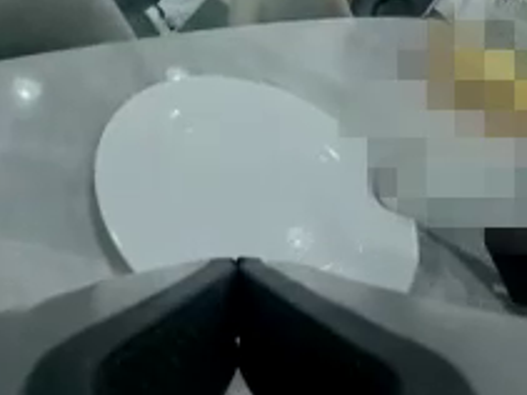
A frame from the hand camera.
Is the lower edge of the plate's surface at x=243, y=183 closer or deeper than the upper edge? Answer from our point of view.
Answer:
closer
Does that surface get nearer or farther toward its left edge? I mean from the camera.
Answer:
nearer
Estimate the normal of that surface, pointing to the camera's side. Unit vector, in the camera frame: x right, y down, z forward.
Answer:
[0.40, -0.53, -0.75]
